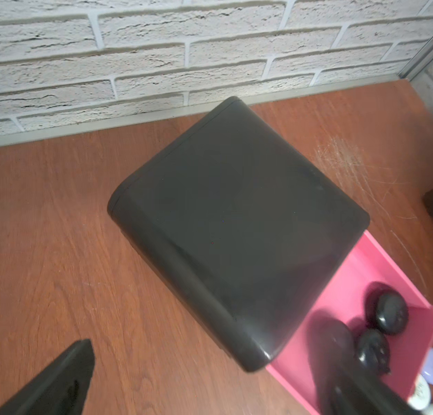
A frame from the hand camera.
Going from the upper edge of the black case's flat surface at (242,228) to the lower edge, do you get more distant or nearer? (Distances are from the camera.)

nearer

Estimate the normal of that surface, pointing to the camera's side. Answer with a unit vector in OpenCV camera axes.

x=0.16, y=-0.35, z=-0.92

